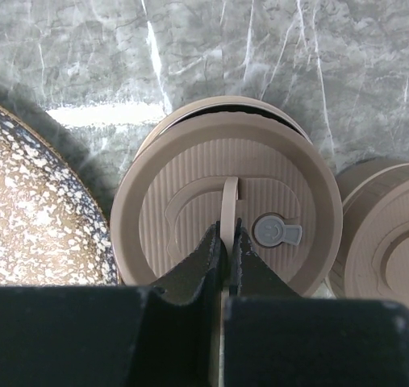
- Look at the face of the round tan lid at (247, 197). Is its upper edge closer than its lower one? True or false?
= True.
